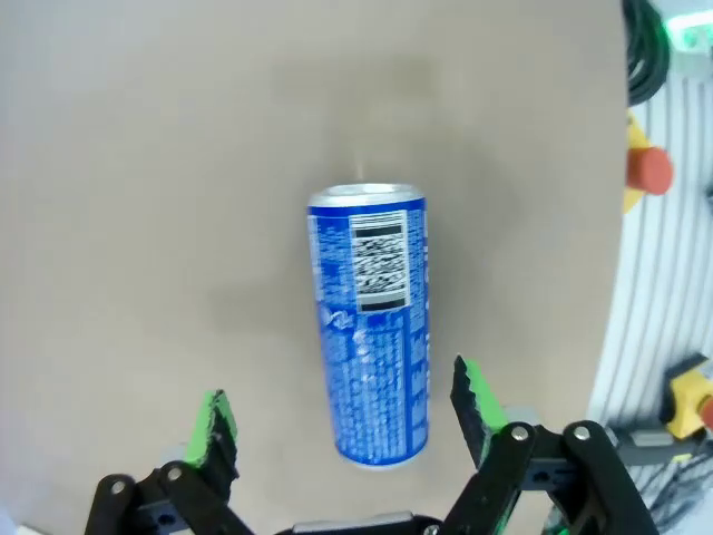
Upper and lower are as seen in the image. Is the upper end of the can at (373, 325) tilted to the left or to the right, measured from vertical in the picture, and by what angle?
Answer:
to the left by 4 degrees
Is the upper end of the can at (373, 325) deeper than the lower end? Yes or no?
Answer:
no
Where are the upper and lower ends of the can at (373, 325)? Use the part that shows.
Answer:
(363, 183) and (381, 467)
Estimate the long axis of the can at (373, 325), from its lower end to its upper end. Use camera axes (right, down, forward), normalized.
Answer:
(-0.07, -0.97, -0.24)
